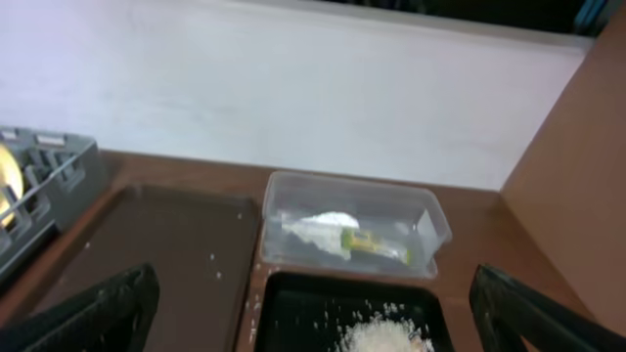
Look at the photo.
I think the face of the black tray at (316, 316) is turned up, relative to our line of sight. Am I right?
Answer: yes
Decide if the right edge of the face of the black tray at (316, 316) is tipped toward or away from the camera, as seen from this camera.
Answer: away
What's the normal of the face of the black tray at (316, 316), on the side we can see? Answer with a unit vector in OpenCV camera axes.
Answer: [0.12, -0.81, -0.57]
